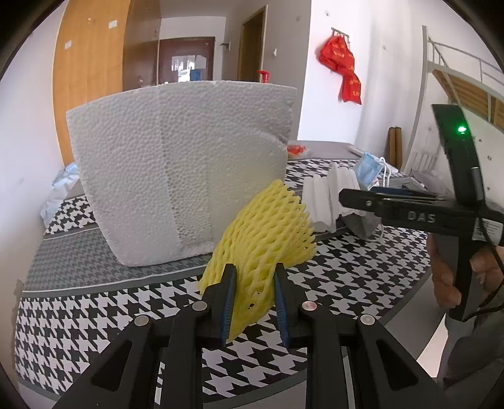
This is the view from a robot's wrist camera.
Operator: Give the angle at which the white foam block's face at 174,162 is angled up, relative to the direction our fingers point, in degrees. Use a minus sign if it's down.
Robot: -24
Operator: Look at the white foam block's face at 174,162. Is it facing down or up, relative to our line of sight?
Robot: down
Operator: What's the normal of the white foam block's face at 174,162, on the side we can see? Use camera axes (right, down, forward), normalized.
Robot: (0.37, 0.54, -0.76)
